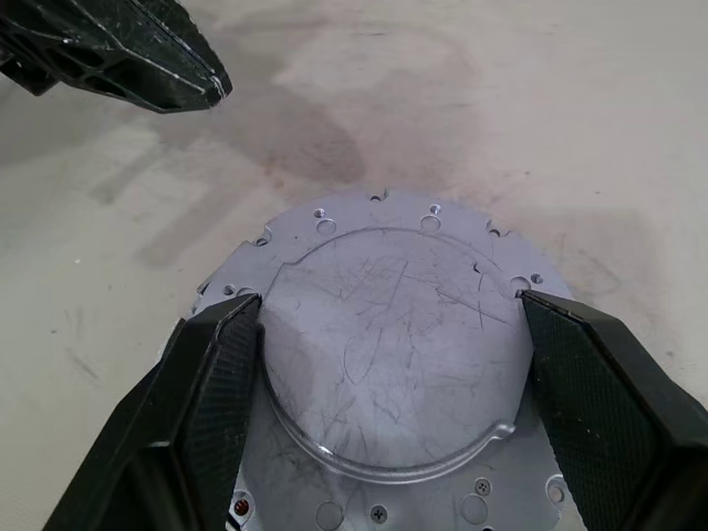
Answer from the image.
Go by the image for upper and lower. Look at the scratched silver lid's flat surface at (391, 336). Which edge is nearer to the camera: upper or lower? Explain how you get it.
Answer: Normal (right, down, forward): (-0.02, -0.56, -0.83)
Result: The lower edge.
